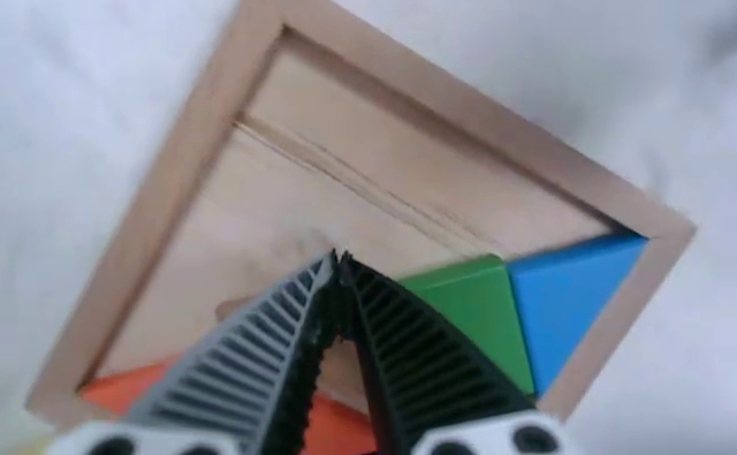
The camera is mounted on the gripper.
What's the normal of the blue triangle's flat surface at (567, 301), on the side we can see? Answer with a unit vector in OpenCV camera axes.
x=0.08, y=0.25, z=-0.96
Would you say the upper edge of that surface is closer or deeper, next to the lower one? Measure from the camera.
closer
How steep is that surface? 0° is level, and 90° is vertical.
3°
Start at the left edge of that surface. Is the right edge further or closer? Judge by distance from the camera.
further
